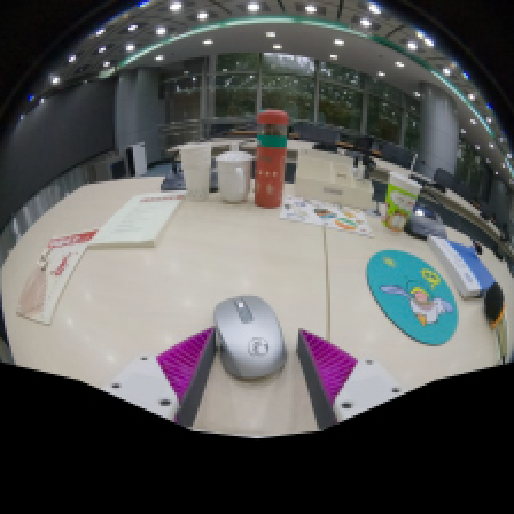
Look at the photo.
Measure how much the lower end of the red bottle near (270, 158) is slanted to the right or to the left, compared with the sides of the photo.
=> 4 deg left
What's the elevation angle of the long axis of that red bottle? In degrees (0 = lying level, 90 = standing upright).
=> 87 deg
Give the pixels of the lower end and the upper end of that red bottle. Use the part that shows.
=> (267, 207) and (273, 110)
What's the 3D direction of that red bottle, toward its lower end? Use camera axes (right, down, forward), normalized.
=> [-0.04, 0.81, 0.58]
